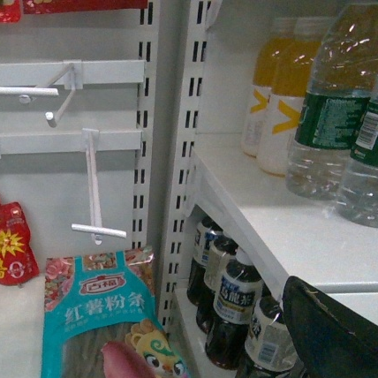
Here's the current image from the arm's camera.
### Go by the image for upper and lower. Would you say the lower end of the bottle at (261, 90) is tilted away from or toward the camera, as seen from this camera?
away

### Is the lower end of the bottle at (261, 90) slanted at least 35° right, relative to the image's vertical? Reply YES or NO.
NO

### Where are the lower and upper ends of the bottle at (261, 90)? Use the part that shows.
(245, 154) and (279, 17)

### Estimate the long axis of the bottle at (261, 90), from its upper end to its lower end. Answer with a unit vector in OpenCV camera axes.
(-0.13, 0.86, 0.50)

